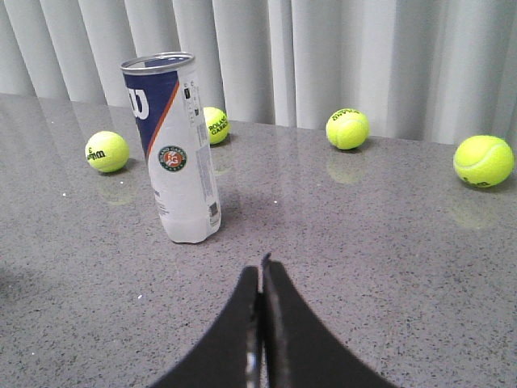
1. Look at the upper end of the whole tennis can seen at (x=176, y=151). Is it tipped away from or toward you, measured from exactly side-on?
toward
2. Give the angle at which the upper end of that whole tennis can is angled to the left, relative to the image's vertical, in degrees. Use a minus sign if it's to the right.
13
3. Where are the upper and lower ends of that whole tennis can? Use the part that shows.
(x=155, y=54) and (x=196, y=242)
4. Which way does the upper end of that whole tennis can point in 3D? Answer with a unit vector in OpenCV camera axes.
[-0.08, -0.82, -0.57]
